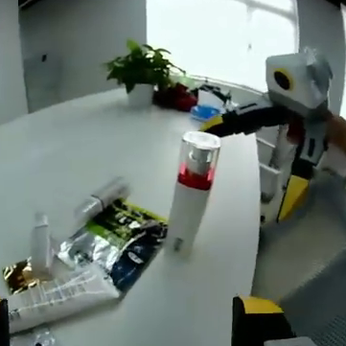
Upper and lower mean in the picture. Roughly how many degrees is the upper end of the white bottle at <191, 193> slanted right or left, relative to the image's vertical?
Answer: 13° right.
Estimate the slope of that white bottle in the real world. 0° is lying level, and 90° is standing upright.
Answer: 86°.
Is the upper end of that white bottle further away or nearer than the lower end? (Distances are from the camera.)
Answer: Nearer.
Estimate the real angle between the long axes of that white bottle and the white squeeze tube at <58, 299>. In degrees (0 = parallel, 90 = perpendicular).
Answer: 89°.
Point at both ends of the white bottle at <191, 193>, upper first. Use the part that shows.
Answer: <203, 132> and <175, 253>
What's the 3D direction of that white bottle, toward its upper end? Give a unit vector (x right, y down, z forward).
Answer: [0.14, -0.88, -0.44]
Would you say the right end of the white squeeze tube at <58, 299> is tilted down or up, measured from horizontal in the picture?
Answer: Up.
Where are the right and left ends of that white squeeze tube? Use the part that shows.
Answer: <111, 275> and <3, 318>
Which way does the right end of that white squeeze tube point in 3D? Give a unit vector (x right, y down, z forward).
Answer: [0.71, -0.20, 0.68]
